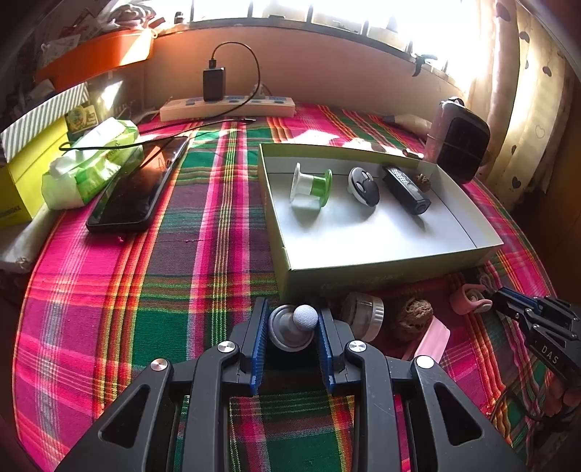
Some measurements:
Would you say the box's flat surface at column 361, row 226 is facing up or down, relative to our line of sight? Up.
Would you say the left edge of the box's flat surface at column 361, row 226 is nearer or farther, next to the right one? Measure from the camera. Nearer.
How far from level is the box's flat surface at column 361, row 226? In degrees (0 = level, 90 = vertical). 1°.
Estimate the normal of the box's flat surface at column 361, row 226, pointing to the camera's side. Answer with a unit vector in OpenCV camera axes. x=0.14, y=-0.66, z=-0.74
